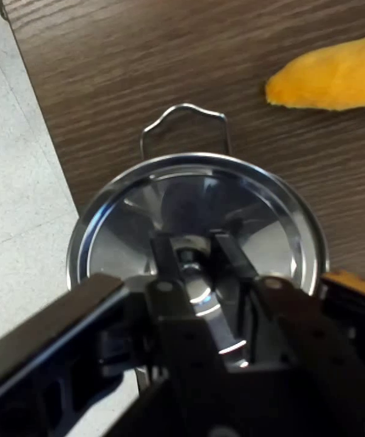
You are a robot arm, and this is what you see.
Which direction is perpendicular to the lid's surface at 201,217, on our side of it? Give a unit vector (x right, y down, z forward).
x=0.04, y=0.26, z=-0.97

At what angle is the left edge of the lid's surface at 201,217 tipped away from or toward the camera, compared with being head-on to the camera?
toward by 5°

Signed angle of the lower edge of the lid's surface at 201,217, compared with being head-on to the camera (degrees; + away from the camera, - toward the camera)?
15

